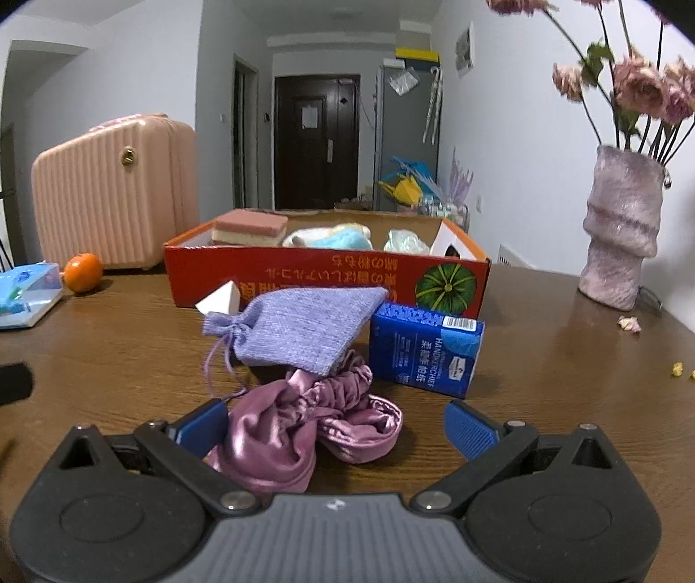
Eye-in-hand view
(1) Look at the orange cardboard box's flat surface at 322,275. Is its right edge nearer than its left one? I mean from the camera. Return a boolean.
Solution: true
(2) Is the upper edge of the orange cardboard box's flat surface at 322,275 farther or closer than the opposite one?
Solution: closer
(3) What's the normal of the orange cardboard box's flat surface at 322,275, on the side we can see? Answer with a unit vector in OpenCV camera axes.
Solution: [-0.09, 0.43, -0.90]
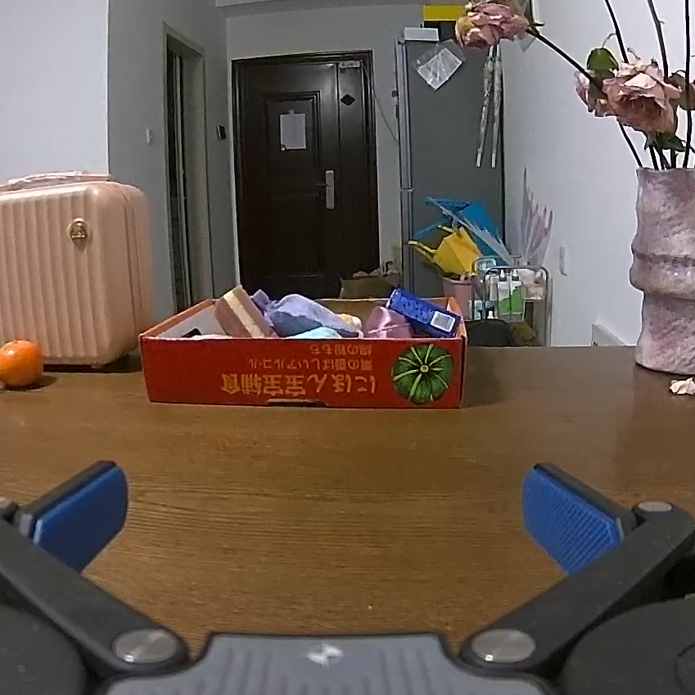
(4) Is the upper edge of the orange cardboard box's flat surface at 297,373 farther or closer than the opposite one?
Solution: closer
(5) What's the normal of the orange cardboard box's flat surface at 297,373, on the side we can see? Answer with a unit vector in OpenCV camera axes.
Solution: [-0.11, 0.29, -0.95]
